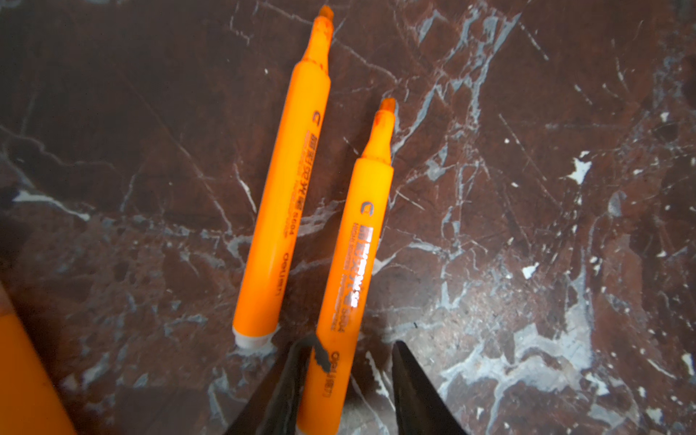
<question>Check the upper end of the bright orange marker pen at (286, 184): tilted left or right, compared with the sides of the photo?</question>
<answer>right</answer>
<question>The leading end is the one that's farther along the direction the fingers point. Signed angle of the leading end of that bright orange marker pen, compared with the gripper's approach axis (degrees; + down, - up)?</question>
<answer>-61</answer>
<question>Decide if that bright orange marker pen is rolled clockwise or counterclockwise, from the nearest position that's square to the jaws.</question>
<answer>clockwise</answer>
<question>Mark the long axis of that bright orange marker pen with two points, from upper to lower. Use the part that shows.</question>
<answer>(327, 7) and (247, 348)</answer>
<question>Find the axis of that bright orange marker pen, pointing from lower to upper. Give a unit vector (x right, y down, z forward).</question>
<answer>x=0.23, y=-0.97, z=0.05</answer>
